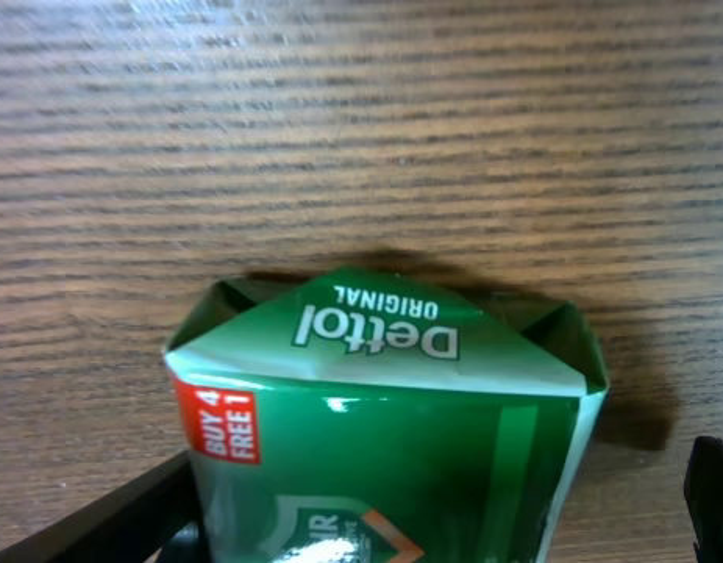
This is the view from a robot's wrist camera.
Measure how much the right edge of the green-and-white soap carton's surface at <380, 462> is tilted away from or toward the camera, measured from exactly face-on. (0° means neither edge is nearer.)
toward by 8°

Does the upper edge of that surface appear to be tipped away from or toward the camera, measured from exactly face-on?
toward

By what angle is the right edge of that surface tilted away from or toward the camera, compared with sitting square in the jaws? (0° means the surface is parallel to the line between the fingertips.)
away by 2°

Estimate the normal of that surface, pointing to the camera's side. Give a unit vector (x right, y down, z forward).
(-0.15, 0.37, -0.92)

